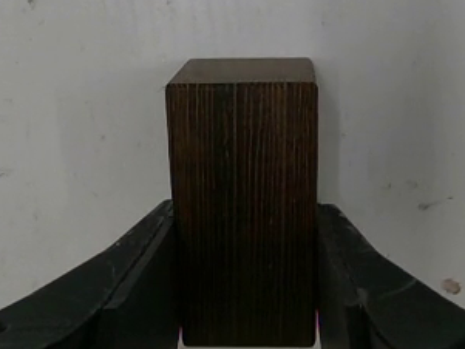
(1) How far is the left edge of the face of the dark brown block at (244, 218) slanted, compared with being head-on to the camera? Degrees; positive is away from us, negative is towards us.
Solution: 4
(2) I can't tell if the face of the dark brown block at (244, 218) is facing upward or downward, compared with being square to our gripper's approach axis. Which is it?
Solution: up
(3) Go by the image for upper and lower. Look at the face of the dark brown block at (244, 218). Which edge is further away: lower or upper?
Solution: the lower edge
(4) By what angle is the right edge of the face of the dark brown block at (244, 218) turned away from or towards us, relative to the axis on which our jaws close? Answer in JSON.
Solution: {"direction": "towards", "degrees": 1}
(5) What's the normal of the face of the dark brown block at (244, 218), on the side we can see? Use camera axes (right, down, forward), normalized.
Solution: (-0.08, 0.26, -0.96)
